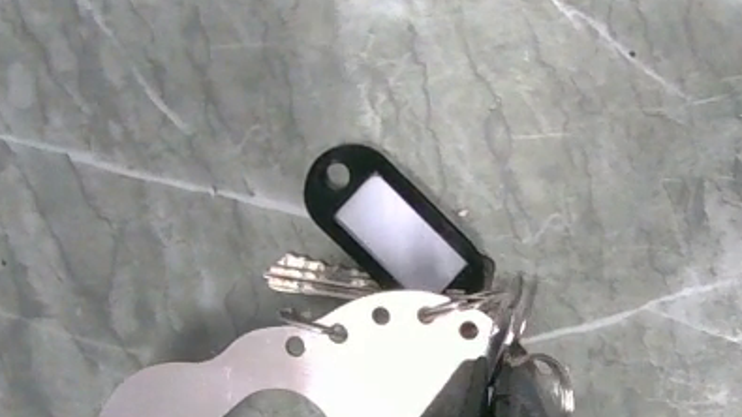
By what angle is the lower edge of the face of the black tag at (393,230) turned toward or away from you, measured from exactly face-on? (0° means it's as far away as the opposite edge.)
3° away
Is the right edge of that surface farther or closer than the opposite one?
Closer
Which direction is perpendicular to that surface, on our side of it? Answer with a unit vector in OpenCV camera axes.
x=-0.24, y=0.02, z=-0.97
